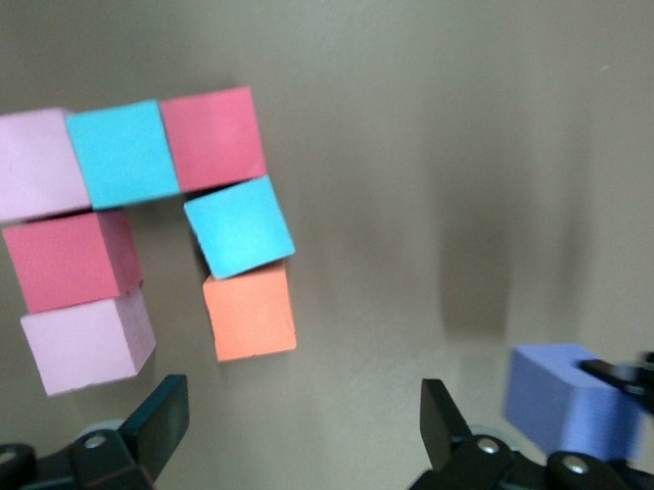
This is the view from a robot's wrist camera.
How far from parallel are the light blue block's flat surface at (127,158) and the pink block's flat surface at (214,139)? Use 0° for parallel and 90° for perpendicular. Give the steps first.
Normal (right, down, forward): [0.12, 0.18, -0.98]
Other normal: [0.12, 0.17, -0.98]
Result: 1°.
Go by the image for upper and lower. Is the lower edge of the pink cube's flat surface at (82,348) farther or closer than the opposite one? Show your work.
Normal (right, down, forward): [0.17, 0.14, -0.98]
Result: Farther.
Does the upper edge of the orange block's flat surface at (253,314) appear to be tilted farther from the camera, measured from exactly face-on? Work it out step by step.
Normal (right, down, forward): [0.11, 0.16, -0.98]
Result: No.
